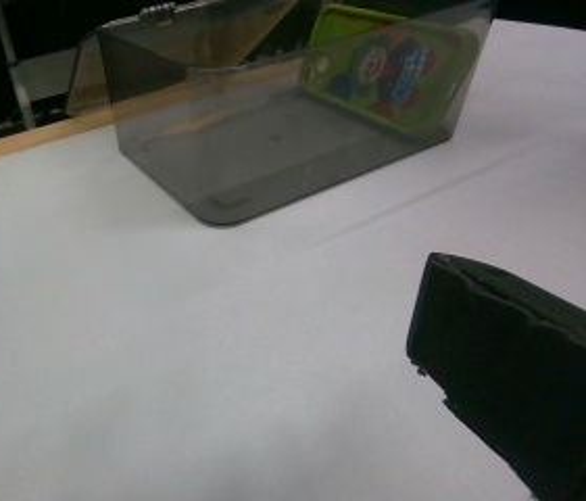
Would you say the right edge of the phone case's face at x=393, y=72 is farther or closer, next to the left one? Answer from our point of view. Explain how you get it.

Normal (right, down, forward): x=0.64, y=0.50, z=-0.58
Result: farther

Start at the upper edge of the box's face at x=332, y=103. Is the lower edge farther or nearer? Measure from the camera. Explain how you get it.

Normal (right, down, forward): x=0.63, y=0.50, z=-0.59
Result: farther

